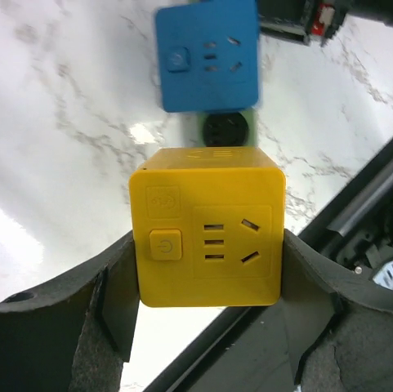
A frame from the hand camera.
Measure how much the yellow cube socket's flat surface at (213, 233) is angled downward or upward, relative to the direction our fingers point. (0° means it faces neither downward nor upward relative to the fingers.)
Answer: Up by 37°
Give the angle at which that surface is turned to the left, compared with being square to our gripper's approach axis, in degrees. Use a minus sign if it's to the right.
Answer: -2
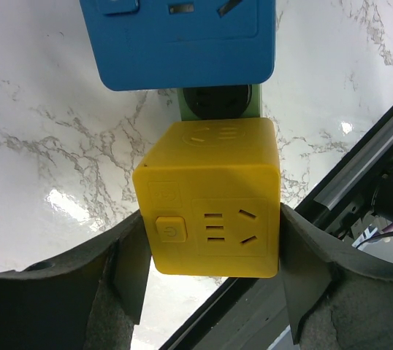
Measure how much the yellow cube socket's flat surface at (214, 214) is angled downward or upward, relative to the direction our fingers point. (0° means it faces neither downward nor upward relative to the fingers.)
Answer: Up by 27°
